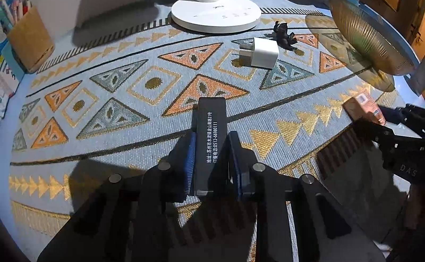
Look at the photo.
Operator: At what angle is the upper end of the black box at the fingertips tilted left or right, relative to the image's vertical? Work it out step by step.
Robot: Ends: upper column 211, row 97; lower column 211, row 196
Result: 0 degrees
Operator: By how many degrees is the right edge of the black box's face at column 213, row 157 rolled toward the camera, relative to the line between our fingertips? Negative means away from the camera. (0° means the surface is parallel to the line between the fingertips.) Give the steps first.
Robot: Normal (right, down, forward): x=0.02, y=-0.45, z=-0.89
Line between the fingertips: x=1.00, y=0.00, z=0.03
Result: 0
